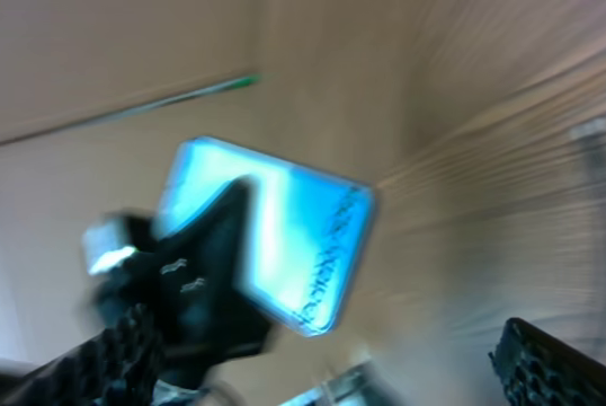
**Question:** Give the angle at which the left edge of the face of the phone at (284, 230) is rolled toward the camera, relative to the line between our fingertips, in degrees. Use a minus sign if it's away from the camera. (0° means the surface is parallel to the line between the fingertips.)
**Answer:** -30

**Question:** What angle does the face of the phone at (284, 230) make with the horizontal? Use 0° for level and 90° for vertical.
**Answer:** 50 deg

